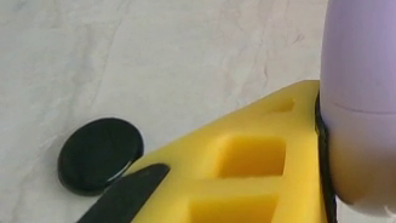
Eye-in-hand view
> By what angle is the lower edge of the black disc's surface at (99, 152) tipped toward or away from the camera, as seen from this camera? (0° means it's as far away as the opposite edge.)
24° toward the camera.
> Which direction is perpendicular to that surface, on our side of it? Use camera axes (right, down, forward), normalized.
(0.07, -0.45, -0.89)
